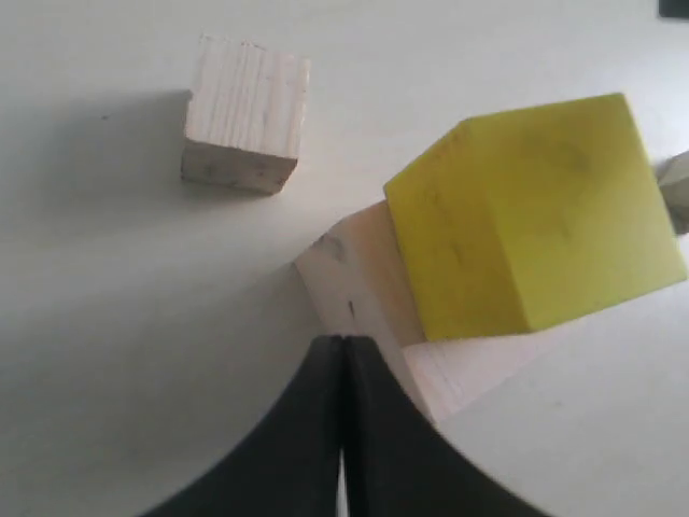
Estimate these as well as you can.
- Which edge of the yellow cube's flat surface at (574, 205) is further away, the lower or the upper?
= The upper edge
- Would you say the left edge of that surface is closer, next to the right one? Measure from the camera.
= Yes
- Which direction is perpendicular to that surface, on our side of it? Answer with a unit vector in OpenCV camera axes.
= x=0.31, y=-0.18, z=-0.93
